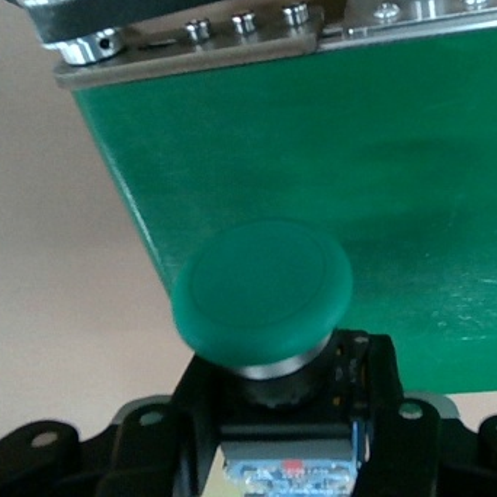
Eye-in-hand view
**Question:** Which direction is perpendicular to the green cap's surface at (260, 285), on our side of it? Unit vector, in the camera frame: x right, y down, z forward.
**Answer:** [-0.18, -0.68, -0.72]

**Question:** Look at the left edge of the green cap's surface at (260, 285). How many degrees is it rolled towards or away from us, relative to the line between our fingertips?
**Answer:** away by 4°

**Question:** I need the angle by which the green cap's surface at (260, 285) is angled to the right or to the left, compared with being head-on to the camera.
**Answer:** left by 12°

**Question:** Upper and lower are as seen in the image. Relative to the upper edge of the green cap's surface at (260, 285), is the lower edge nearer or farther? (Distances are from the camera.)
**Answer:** nearer

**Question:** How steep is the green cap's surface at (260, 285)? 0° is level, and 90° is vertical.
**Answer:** 83°

